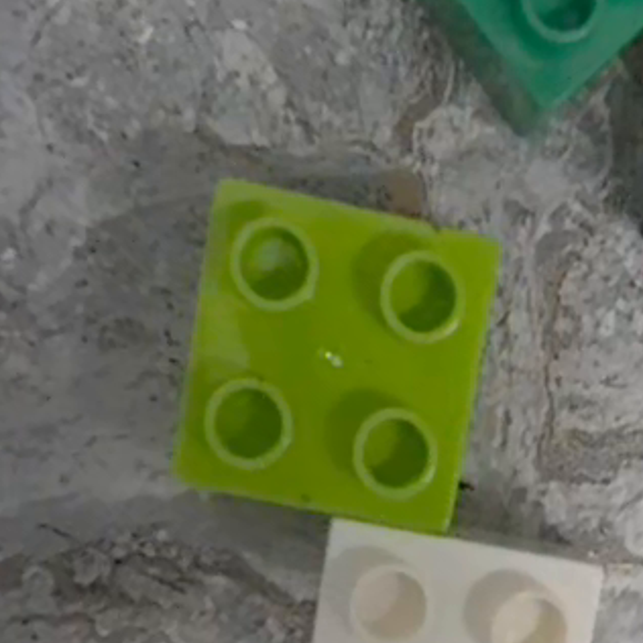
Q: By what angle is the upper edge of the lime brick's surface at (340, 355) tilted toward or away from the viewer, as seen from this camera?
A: away by 1 degree
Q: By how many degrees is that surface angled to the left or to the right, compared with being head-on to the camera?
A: left by 1 degree
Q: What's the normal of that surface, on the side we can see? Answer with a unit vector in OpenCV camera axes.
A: (-0.04, -0.04, -1.00)
